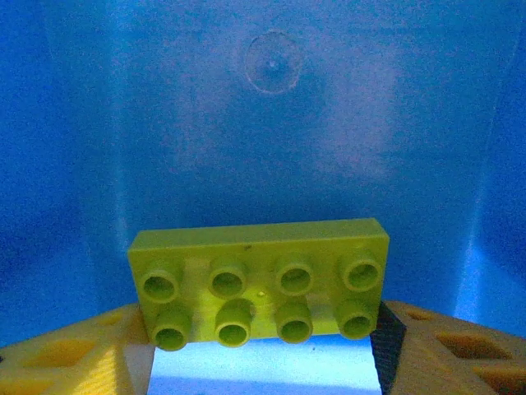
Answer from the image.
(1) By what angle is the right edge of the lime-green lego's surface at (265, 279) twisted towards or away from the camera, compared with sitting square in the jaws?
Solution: 2° away from the camera.
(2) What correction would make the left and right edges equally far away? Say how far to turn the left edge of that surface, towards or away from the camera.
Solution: Turn it 4° away from the camera.
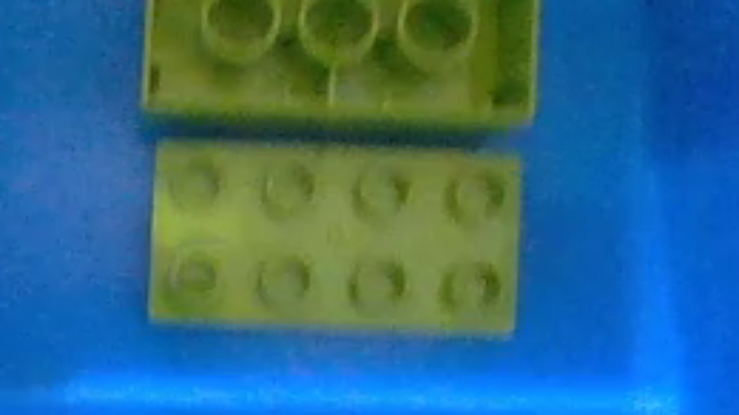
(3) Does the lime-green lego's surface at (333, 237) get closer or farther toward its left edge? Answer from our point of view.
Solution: Closer.
